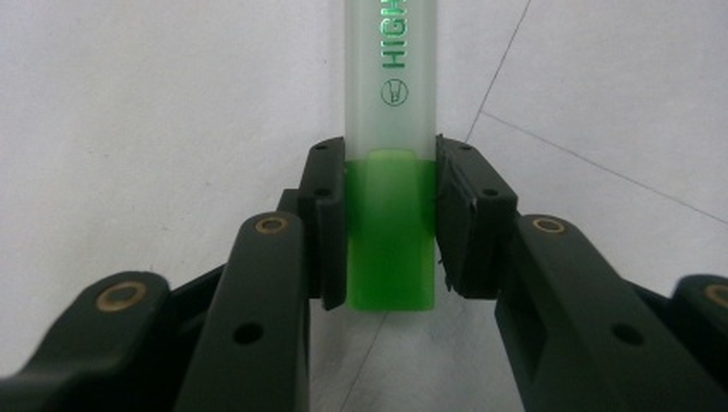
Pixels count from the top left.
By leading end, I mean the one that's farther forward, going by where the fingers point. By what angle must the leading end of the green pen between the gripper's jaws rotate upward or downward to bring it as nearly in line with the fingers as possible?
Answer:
Turn it 74 deg downward.
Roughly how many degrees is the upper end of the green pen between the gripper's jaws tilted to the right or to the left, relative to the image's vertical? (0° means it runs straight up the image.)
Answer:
0 deg.
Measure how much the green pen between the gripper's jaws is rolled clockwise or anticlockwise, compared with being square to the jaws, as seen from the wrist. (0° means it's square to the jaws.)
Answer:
0 deg.
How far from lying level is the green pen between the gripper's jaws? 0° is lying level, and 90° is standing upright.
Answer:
2 deg.
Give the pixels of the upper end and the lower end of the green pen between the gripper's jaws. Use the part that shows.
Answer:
(391, 0) and (389, 311)
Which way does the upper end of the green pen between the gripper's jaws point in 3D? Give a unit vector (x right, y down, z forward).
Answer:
(0.01, -1.00, -0.02)
